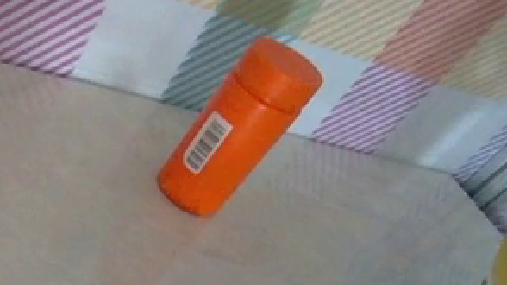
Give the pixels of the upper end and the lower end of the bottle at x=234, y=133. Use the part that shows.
x=295, y=51 and x=179, y=206
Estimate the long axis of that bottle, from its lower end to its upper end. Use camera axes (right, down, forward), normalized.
x=0.55, y=-0.76, z=-0.34
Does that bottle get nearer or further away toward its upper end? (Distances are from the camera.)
nearer
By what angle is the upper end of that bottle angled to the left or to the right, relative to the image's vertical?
37 degrees to the right
